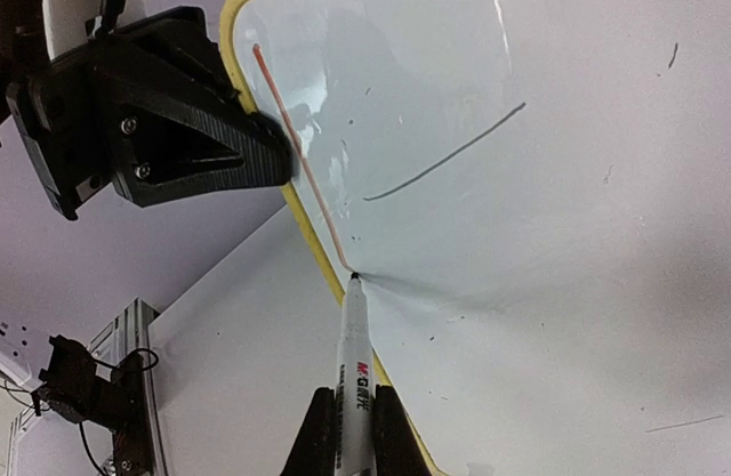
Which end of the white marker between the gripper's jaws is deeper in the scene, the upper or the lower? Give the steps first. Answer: Ends: lower [354, 475]; upper [355, 273]
Axis, upper to lower (right, down, forward): (0.02, 0.46, -0.89)
Result: Upper.
